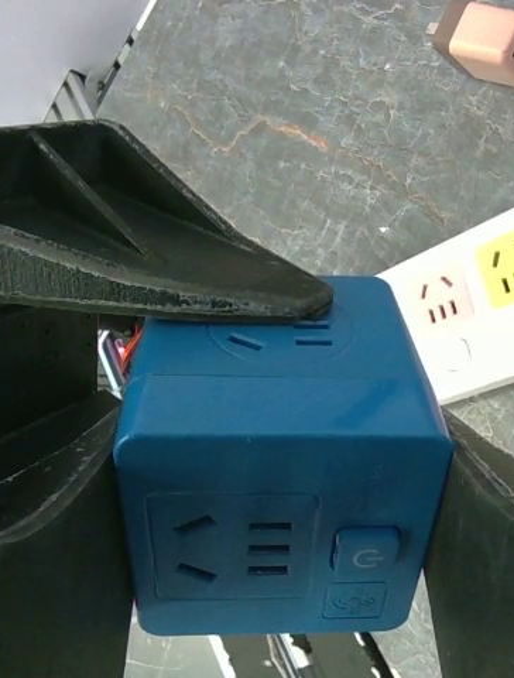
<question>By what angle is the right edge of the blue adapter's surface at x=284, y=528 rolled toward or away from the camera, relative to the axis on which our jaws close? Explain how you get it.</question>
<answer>Normal (right, down, forward): [0.00, 0.47, -0.88]
Line between the fingertips: [1.00, 0.00, -0.06]
Result: away from the camera by 3°</answer>
